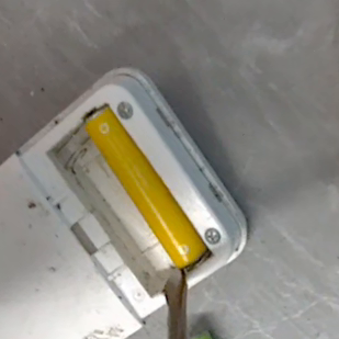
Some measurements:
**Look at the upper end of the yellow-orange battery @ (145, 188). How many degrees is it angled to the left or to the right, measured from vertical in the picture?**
34 degrees to the left

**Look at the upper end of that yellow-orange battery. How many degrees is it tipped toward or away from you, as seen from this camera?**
2 degrees toward me

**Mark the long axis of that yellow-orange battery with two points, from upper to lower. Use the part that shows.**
(94, 112) and (195, 262)

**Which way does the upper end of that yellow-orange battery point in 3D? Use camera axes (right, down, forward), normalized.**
[-0.58, -0.81, -0.03]

